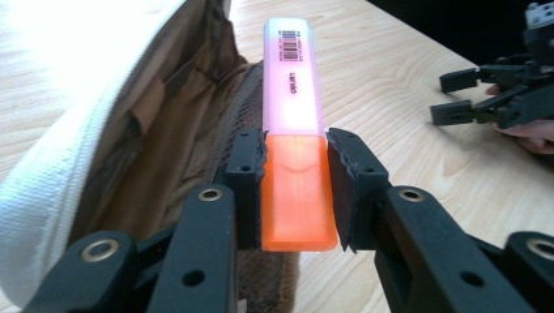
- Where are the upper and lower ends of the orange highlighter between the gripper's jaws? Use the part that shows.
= (284, 17) and (303, 250)
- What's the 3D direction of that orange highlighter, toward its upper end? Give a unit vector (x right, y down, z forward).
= (-0.04, -0.86, 0.50)
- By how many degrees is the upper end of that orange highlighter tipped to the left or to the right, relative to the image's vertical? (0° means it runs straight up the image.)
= to the left by 5°
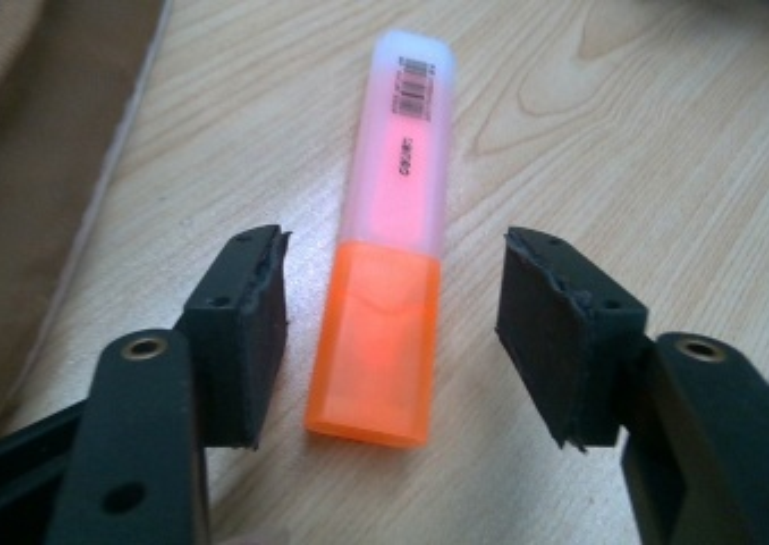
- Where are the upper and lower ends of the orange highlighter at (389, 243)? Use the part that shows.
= (416, 33) and (364, 443)
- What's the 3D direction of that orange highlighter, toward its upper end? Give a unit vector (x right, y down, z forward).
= (0.11, -0.86, 0.50)
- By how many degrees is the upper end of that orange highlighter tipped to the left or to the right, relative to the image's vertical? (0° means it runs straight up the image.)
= to the right by 7°
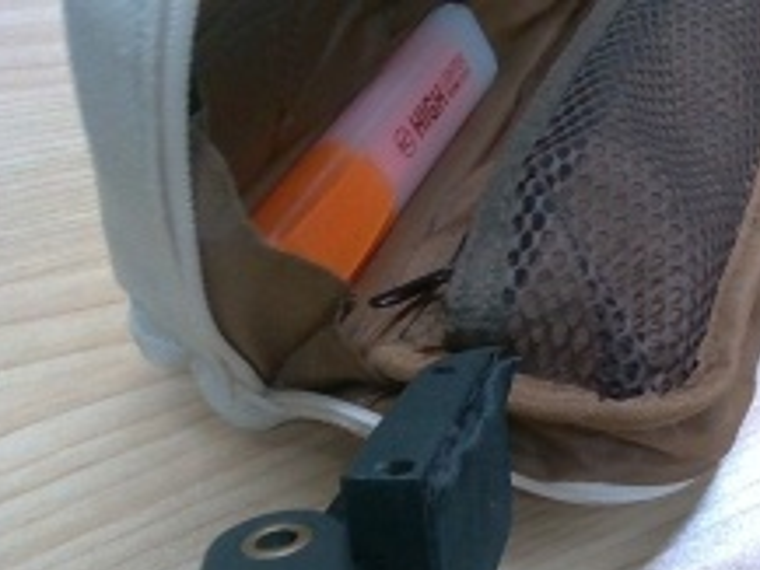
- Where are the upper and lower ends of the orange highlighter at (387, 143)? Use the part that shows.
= (483, 24) and (294, 260)
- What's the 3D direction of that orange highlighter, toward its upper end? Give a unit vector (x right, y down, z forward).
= (0.44, -0.67, 0.60)
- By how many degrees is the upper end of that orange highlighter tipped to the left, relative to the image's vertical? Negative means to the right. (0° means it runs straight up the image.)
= -39
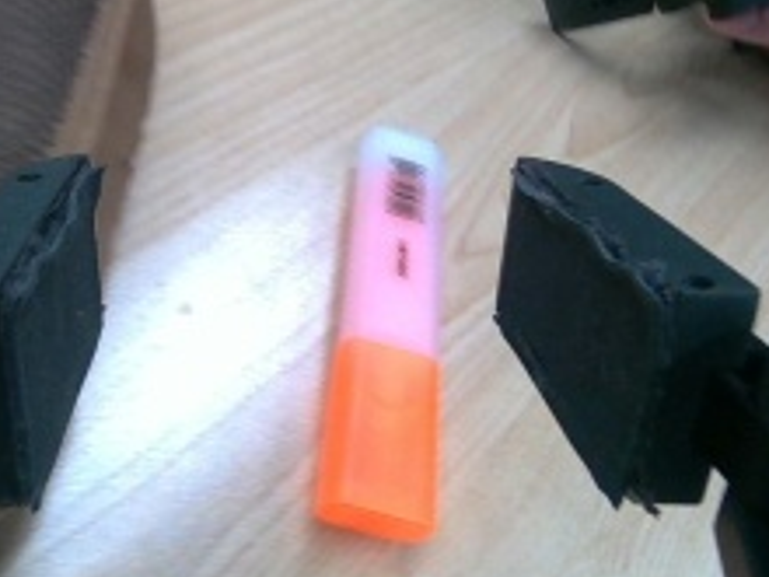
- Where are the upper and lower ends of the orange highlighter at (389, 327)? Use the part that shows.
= (400, 128) and (377, 538)
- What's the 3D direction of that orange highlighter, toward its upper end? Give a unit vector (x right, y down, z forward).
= (0.05, -0.78, 0.62)
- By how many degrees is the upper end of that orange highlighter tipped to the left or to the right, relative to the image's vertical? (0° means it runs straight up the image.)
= to the right by 3°
